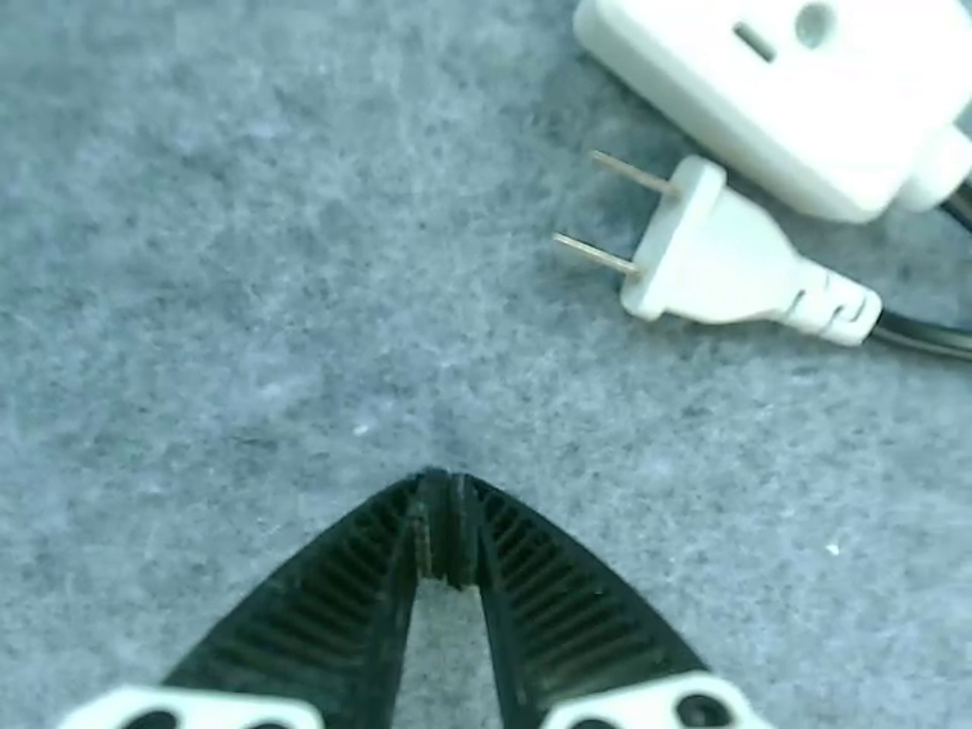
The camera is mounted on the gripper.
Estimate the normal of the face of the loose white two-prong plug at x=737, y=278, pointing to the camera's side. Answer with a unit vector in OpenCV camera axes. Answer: x=0.17, y=0.35, z=-0.92
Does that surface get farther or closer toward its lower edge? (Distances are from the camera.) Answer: Farther.
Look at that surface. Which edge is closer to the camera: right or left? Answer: The left edge.
